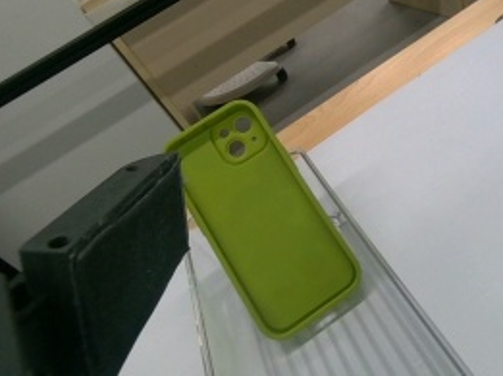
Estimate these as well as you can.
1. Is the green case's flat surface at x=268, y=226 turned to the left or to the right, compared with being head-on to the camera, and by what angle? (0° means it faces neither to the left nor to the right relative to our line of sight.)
Left by 9°.
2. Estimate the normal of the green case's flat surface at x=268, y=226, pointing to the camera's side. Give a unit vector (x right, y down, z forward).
x=-0.20, y=-0.11, z=-0.97
